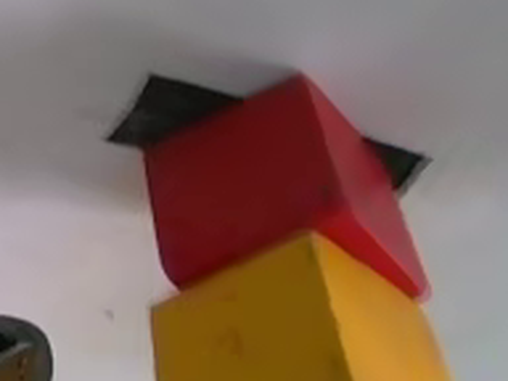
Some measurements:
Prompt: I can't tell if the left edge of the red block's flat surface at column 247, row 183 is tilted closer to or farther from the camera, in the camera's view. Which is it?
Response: farther

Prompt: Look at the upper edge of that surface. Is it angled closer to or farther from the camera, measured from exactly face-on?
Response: farther

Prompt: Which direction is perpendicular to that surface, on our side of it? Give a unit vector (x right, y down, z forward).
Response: x=-0.47, y=-0.52, z=-0.72

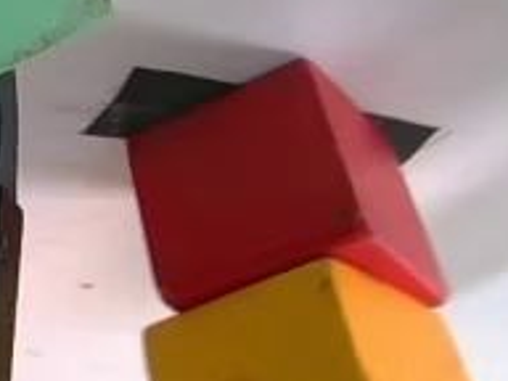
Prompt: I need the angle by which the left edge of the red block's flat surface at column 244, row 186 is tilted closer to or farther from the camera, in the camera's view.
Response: farther by 29 degrees

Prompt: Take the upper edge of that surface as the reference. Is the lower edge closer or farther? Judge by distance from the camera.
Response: closer

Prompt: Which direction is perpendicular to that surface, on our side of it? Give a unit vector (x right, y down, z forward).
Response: x=-0.44, y=-0.37, z=-0.81

